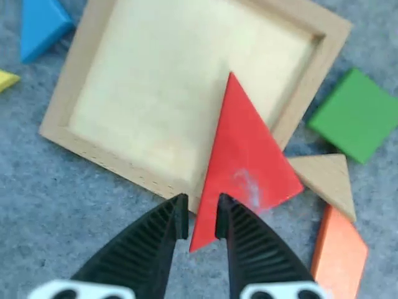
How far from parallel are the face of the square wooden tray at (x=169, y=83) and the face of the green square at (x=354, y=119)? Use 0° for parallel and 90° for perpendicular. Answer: 2°
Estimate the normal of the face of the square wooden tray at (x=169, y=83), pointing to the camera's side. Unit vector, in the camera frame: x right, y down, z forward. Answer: [-0.07, 0.15, -0.99]
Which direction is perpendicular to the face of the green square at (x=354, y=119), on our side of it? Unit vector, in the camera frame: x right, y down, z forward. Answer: [-0.10, 0.17, -0.98]
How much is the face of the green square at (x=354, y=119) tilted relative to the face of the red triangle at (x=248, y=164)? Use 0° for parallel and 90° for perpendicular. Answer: 4°
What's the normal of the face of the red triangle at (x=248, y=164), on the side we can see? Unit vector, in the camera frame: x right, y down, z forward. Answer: [-0.10, 0.23, -0.97]
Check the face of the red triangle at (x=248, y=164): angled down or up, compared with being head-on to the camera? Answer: down
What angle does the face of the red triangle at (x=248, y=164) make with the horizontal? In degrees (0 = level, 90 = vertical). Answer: 3°
